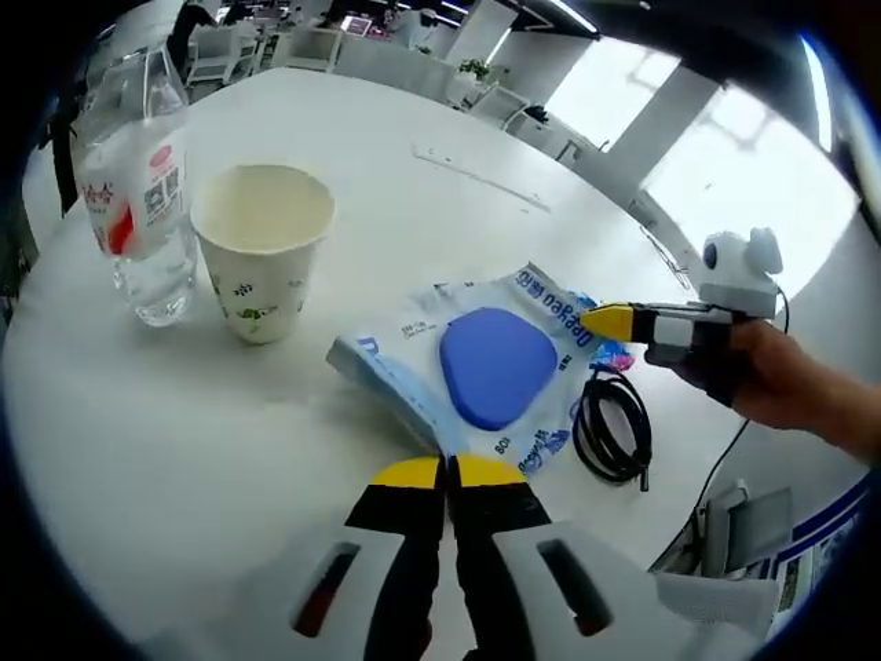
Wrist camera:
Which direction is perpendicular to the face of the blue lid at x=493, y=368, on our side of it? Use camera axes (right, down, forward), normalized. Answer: (0.41, -0.53, -0.74)
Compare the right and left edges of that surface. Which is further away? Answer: right
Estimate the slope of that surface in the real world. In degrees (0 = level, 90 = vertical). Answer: 1°
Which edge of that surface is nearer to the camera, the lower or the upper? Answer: lower
